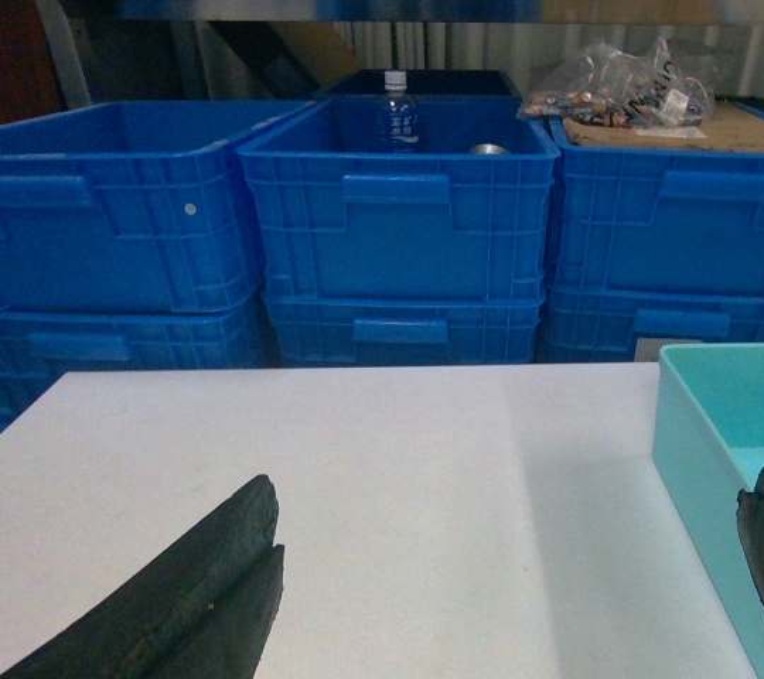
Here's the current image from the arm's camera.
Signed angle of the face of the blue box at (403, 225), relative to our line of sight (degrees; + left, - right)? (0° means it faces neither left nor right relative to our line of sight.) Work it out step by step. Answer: Normal (right, down, forward): x=-0.13, y=0.52, z=-0.84
Result: 6
